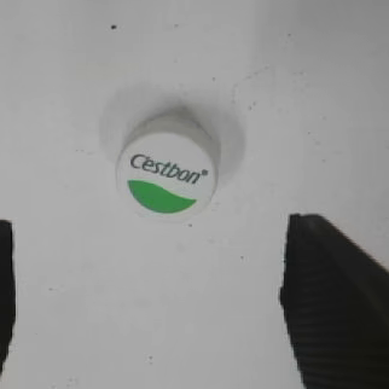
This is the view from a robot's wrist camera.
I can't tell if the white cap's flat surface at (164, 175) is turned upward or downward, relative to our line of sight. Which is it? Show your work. Normal (right, down, forward): x=-0.06, y=0.40, z=-0.92
Result: Down.
